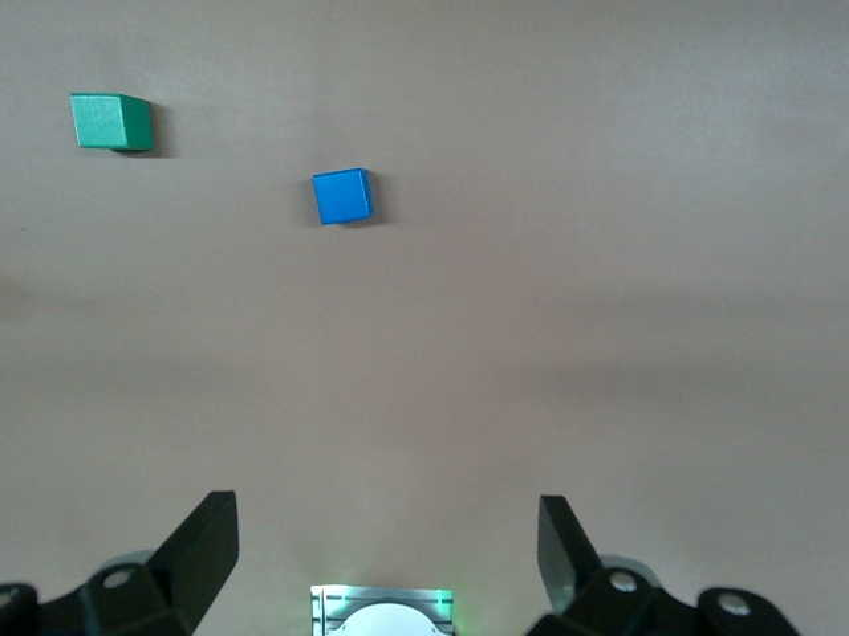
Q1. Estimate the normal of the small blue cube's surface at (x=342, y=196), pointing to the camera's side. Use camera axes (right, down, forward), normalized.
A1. (-0.03, 0.26, -0.97)

